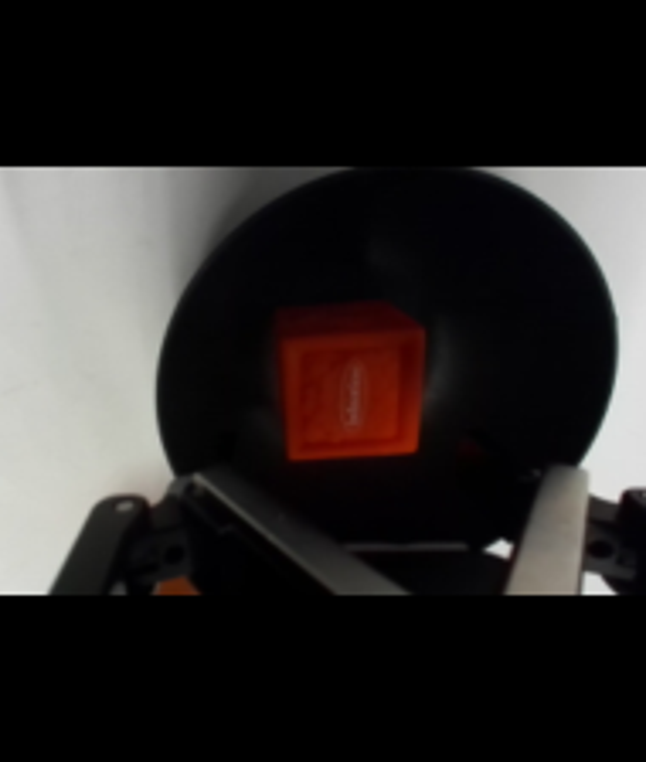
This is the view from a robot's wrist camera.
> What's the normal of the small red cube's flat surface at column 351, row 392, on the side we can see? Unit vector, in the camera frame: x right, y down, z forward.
(0.17, 0.36, -0.92)
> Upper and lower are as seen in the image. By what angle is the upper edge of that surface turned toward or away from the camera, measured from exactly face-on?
24 degrees toward the camera.
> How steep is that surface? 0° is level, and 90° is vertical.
1 degree.
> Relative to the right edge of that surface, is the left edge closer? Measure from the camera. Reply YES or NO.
YES
